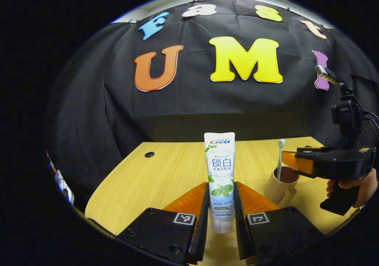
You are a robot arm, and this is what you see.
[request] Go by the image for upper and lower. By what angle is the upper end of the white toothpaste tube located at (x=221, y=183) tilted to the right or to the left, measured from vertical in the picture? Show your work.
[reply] Ends: upper (x=220, y=132); lower (x=222, y=233)
Result: 2° to the left
